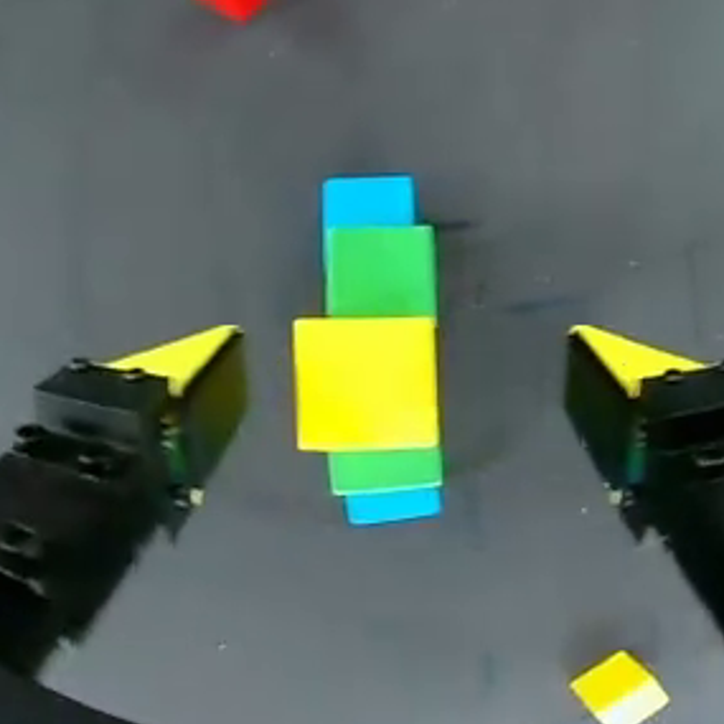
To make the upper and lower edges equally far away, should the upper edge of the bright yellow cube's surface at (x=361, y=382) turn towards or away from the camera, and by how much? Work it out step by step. Normal (right, down, forward): (0.03, 0.12, -0.99)
Result: turn it away from the camera by 9°
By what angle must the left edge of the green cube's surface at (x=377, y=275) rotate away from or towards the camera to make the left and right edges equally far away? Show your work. Normal (right, down, forward): (0.03, 0.11, -0.99)
Result: turn it away from the camera by 3°
